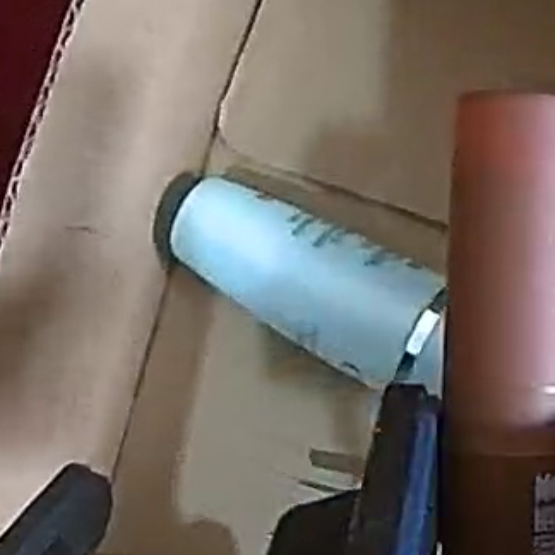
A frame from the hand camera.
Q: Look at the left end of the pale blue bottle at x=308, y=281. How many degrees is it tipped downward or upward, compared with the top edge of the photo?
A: Up by 29°
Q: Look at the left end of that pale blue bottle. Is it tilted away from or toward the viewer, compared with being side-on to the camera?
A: Away
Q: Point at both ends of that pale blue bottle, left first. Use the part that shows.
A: x=164, y=199 and x=455, y=359
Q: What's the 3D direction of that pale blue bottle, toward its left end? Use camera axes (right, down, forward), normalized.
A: (-0.80, -0.44, 0.40)
